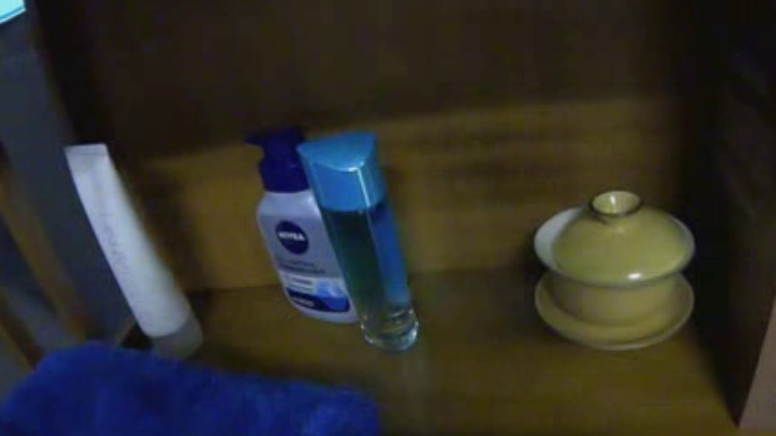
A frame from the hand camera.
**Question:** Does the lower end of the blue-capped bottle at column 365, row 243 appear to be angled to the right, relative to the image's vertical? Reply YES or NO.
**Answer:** YES

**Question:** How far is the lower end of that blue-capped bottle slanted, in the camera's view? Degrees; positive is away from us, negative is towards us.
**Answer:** 33

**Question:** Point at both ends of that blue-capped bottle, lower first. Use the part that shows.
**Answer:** column 397, row 351 and column 336, row 135

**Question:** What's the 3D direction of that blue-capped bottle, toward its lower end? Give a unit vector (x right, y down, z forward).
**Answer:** x=0.18, y=0.85, z=0.49

